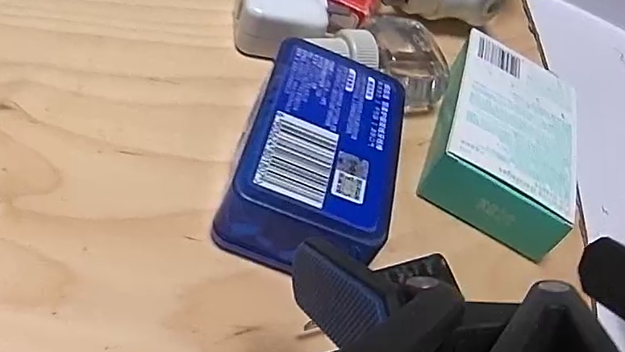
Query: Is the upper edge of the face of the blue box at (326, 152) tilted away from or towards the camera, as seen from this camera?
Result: Away from the camera
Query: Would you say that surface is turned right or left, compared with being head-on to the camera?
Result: Right
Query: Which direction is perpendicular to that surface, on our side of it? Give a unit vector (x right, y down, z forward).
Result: x=0.34, y=-0.56, z=-0.76
